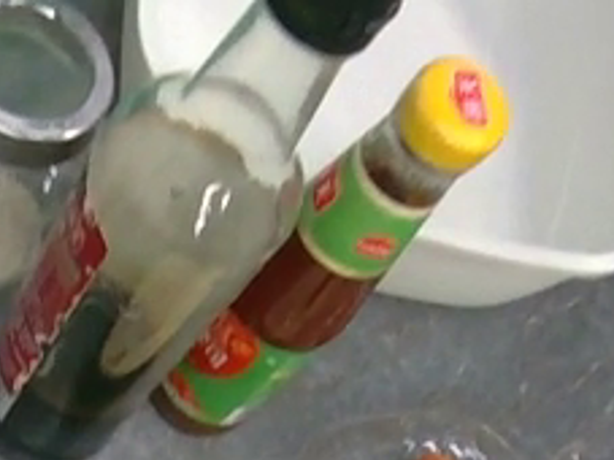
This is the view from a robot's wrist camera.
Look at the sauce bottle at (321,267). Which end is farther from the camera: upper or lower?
the lower end
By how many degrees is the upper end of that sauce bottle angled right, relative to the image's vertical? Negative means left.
40
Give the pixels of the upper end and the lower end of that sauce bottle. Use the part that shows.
(486,71) and (182,433)
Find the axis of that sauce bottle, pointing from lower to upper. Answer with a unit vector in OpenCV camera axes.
(0.48, -0.61, -0.63)
